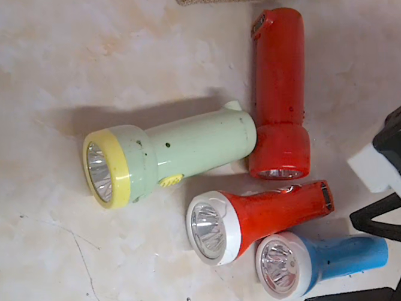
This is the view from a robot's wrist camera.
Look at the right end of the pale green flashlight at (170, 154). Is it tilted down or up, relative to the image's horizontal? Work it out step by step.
Ends: right (255, 124); left (86, 183)
Result: Up.
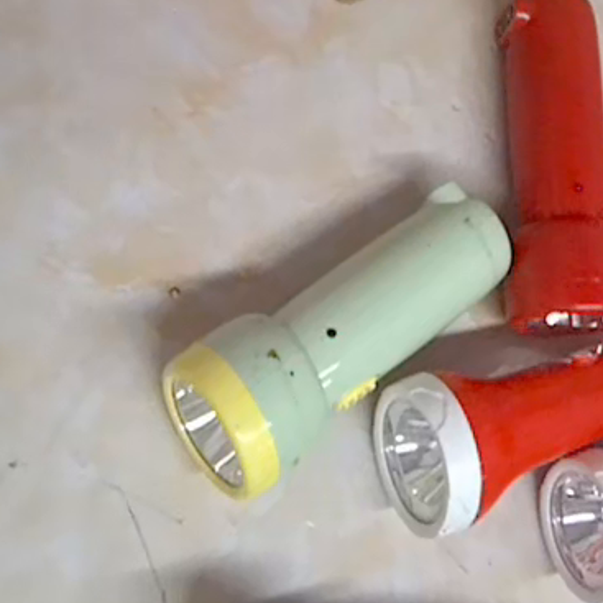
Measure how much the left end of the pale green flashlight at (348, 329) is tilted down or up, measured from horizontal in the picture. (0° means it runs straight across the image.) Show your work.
Ends: left (189, 448); right (497, 217)
Result: Down by 37°.
